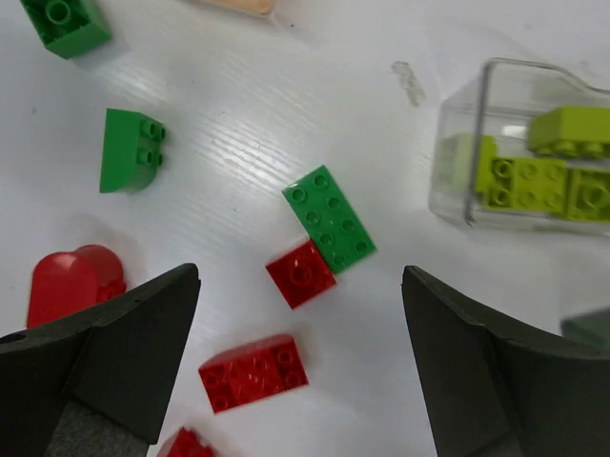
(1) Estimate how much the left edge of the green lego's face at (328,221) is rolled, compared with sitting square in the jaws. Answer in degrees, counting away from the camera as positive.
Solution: 0
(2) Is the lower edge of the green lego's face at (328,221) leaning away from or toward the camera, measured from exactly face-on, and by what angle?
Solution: 3° away from the camera.
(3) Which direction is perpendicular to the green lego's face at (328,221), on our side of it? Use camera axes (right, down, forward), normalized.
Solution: (-0.02, 0.06, -1.00)
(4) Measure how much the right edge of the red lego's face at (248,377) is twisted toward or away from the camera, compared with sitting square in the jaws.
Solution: 1° away from the camera.
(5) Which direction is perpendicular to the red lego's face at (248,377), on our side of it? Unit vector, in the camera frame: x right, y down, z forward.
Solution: (-0.02, 0.03, -1.00)
